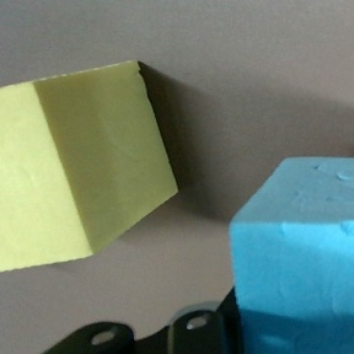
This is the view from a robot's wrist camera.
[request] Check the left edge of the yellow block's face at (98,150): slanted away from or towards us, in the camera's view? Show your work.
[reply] Normal (right, down, forward): [0.84, -0.15, -0.52]
Result: Towards
